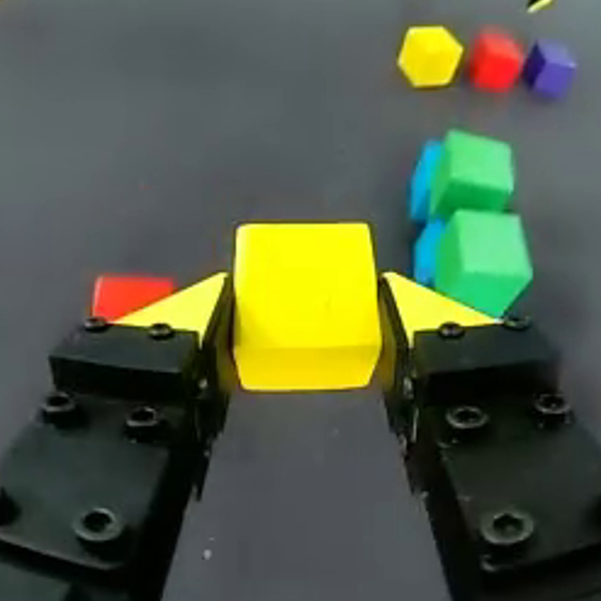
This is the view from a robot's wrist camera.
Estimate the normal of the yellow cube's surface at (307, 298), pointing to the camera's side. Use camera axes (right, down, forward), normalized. (-0.01, -0.44, -0.90)
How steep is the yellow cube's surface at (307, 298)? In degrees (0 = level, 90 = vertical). 9 degrees
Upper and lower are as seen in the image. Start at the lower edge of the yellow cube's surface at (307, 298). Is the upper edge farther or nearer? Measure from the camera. farther
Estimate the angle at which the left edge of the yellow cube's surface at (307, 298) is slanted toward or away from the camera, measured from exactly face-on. 0 degrees
